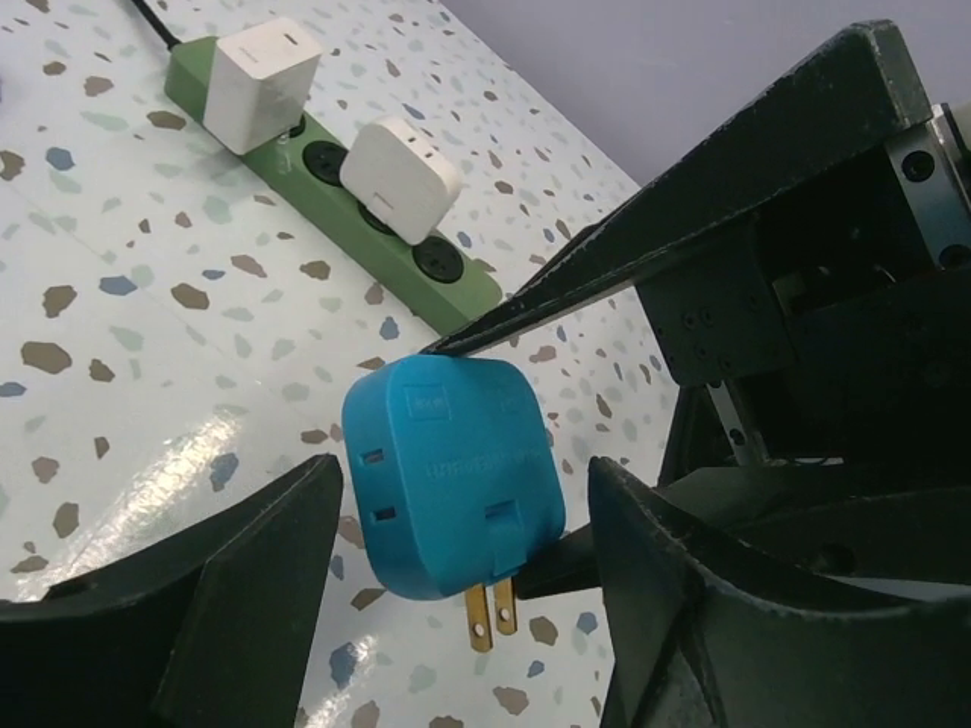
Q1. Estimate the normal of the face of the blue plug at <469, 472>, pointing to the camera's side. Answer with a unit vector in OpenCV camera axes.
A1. [0.75, -0.33, -0.57]

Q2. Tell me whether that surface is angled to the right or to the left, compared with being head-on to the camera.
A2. To the right

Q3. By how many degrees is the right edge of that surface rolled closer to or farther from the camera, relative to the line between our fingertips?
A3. 49 degrees farther from the camera

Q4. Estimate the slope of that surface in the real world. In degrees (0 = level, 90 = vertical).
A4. 18 degrees

